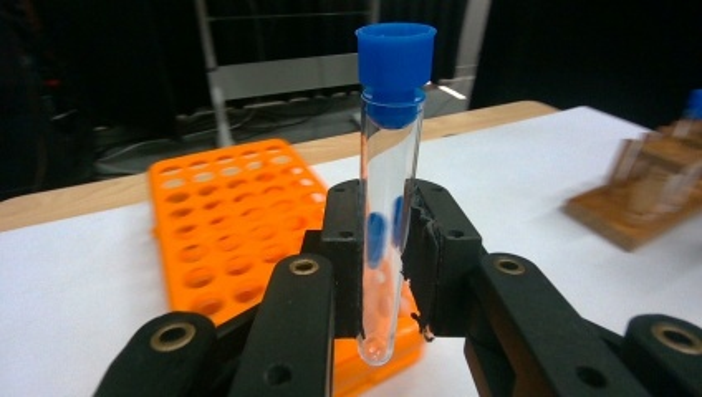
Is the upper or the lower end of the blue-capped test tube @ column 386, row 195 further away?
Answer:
Lower.
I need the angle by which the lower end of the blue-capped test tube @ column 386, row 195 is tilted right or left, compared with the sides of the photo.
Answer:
Left by 3 degrees.
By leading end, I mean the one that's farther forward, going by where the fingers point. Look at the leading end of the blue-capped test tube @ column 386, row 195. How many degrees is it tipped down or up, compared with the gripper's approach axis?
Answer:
Down by 75 degrees.
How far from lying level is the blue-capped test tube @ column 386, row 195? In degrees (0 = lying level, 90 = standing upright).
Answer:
87 degrees.
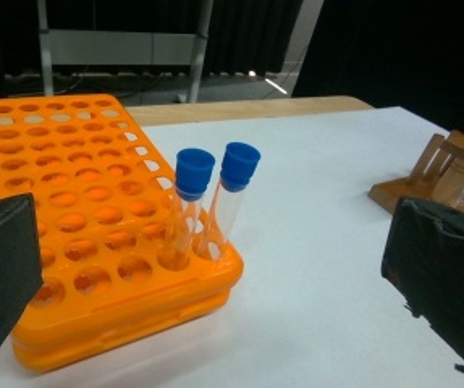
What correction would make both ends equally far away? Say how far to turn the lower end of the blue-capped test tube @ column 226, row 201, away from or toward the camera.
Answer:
Turn it toward the camera by 44 degrees.
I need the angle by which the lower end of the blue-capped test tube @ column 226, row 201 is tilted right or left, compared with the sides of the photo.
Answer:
Left by 20 degrees.
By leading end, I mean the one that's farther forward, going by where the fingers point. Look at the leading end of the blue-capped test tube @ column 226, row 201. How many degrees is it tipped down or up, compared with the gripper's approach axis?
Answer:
Down by 64 degrees.
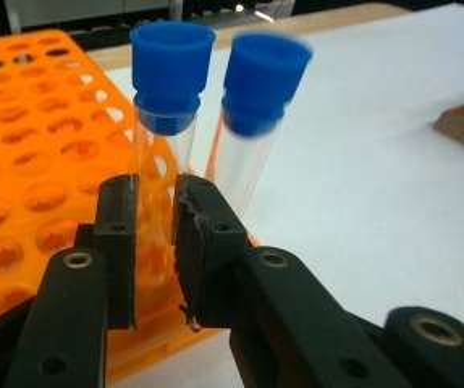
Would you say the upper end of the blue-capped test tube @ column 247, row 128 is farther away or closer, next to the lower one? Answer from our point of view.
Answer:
Closer.
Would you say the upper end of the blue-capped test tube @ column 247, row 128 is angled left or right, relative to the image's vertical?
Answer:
Right.
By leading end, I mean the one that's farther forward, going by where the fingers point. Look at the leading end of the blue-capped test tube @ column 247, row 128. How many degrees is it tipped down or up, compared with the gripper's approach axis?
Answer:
Down by 54 degrees.
